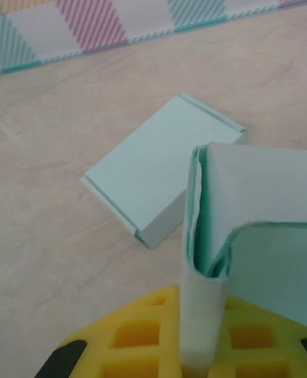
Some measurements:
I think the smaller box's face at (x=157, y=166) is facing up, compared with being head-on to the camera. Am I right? Yes.
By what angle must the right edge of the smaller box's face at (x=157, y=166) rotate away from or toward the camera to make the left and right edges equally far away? Turn it 21 degrees away from the camera.
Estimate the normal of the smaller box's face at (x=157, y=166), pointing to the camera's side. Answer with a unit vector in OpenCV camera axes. [-0.31, -0.49, -0.81]
